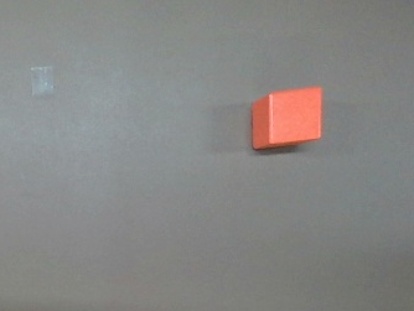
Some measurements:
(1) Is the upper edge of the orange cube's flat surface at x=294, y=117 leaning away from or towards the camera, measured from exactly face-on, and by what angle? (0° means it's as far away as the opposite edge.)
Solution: 3 degrees away.
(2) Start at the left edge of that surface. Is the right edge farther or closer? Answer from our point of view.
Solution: Farther.
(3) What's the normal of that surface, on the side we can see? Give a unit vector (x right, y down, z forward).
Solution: (0.18, 0.00, -0.98)
